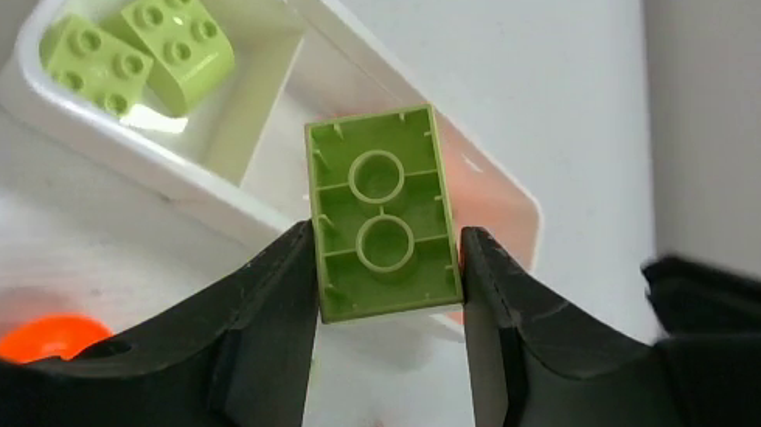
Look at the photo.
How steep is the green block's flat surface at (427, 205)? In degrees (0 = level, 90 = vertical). 56°
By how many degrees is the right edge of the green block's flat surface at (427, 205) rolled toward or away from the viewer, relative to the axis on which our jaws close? 4° toward
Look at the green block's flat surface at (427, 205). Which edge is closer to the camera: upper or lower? Lower
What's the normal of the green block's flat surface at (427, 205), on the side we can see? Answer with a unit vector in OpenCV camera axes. x=-0.15, y=-0.15, z=-0.98
